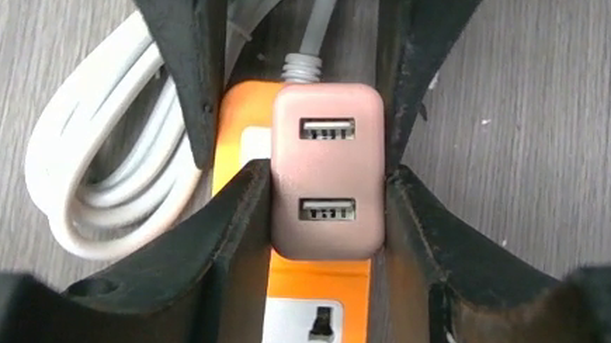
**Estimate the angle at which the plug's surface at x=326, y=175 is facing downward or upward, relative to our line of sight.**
1° downward.

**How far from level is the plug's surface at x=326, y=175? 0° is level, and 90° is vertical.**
4°.

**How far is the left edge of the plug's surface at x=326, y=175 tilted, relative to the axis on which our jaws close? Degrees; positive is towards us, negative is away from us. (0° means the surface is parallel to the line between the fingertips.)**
-1

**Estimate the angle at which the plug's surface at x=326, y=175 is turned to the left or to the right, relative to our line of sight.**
2° to the left.

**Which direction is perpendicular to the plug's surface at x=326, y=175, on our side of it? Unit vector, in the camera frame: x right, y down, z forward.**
[-0.07, 0.01, -1.00]

